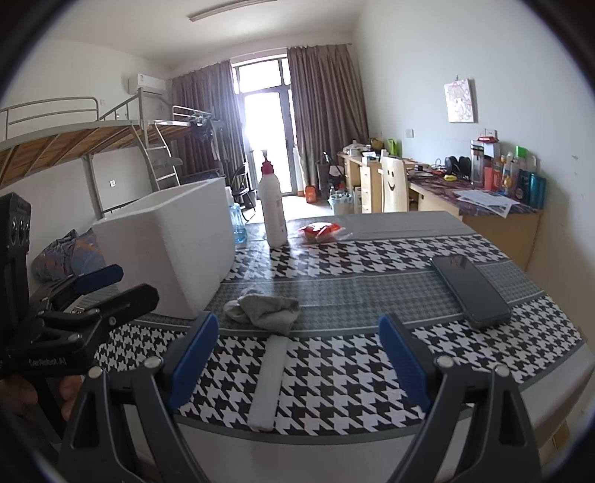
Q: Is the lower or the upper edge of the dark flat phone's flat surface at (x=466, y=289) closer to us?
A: lower
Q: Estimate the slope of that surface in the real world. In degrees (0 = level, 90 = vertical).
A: 1°
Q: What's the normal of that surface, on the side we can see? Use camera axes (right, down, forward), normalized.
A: [-0.12, -0.91, -0.41]
